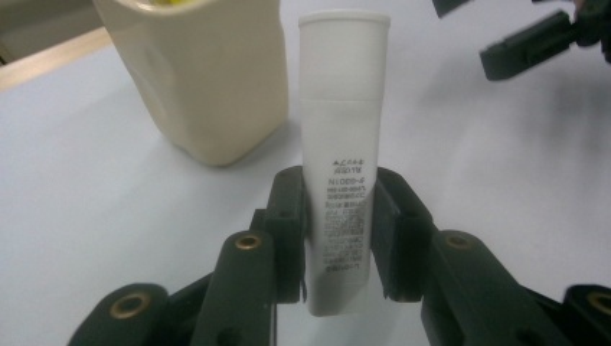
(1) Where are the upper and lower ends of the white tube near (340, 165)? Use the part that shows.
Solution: (343, 10) and (336, 316)
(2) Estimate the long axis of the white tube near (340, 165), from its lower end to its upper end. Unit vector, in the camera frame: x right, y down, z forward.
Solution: (-0.01, -0.97, -0.25)
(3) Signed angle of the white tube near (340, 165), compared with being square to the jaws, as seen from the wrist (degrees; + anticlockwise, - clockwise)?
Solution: 0
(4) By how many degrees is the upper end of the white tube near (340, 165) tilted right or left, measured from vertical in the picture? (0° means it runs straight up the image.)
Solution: right by 1 degree
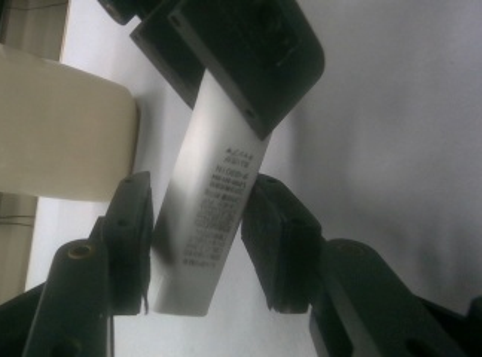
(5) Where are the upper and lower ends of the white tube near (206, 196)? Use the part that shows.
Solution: (234, 77) and (176, 317)
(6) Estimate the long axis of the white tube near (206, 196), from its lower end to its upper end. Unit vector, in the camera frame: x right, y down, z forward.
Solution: (0.25, -0.95, -0.17)
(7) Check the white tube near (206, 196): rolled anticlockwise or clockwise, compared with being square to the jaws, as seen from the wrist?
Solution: clockwise
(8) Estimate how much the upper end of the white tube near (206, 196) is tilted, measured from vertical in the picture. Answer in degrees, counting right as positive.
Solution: 14
